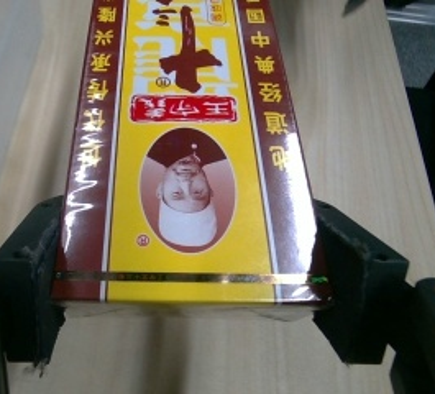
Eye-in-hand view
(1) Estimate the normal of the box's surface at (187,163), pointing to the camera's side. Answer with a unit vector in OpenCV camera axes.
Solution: (0.17, -0.45, -0.88)
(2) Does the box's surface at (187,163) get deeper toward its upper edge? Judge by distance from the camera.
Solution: yes
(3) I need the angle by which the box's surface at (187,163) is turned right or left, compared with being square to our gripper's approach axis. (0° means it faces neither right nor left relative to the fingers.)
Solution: 0 degrees
